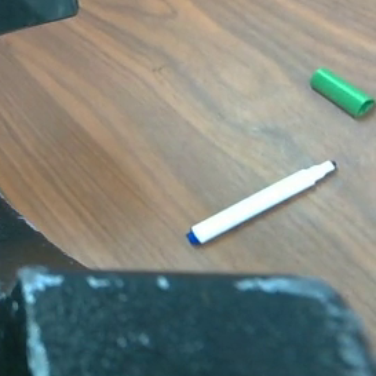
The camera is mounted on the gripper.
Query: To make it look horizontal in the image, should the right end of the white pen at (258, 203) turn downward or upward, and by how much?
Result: turn it 28 deg down
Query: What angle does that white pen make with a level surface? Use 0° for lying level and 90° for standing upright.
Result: 2 deg
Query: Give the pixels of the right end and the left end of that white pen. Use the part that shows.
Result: (334, 163) and (189, 240)
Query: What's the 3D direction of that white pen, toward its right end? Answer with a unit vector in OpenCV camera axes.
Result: x=0.85, y=-0.53, z=0.00
